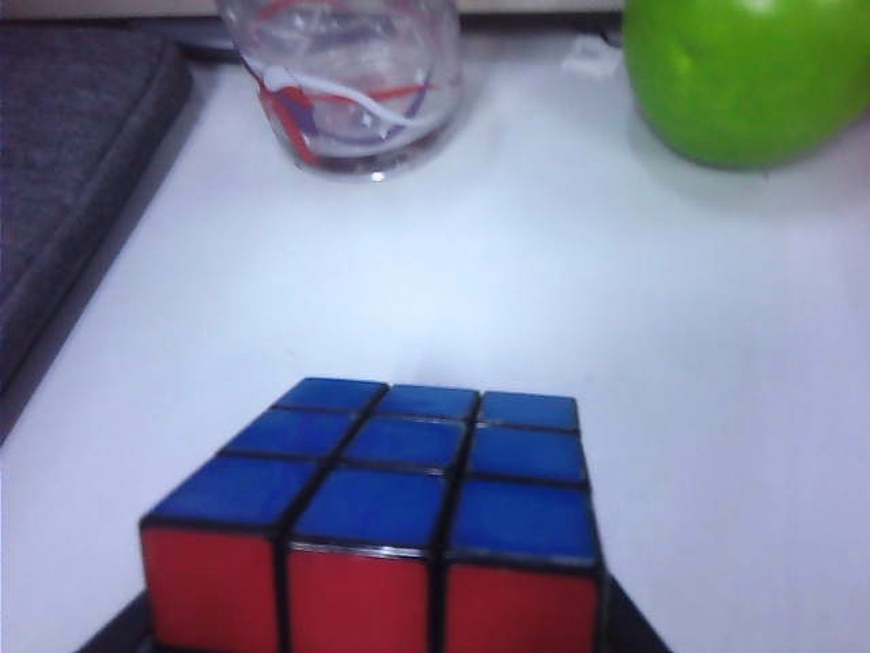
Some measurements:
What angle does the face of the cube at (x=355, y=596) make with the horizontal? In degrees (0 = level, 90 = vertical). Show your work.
Normal (right, down, forward): (-0.15, 0.26, -0.96)
Up: (-0.12, -0.55, -0.82)
Result: 49°
